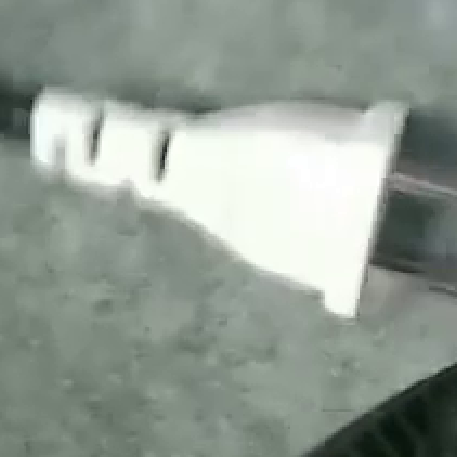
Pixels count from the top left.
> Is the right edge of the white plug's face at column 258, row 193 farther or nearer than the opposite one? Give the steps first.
Normal (right, down, forward): (-0.57, 0.39, -0.73)
Result: Nearer.
